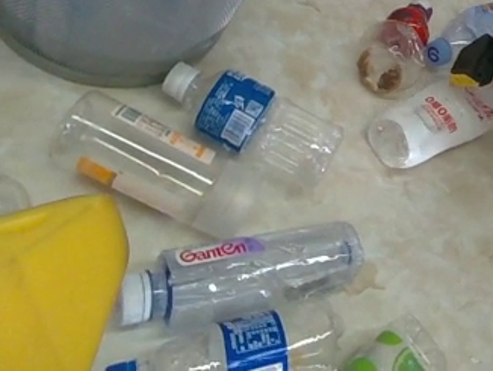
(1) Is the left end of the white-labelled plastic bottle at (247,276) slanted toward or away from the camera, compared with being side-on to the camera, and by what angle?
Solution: 21° toward
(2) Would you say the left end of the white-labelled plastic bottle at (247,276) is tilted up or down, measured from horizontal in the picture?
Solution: Down
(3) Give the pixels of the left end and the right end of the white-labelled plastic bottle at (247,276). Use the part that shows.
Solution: (118,306) and (363,249)
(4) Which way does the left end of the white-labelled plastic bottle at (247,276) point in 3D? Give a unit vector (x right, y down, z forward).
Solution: x=-0.93, y=0.10, z=-0.36
